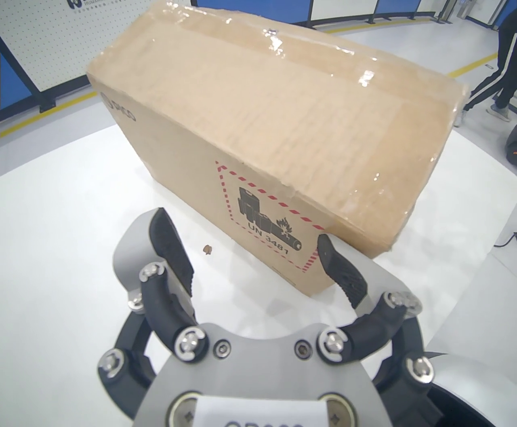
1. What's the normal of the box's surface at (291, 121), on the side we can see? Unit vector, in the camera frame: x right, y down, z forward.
x=-0.13, y=-0.33, z=-0.93
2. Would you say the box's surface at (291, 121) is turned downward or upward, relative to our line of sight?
Upward
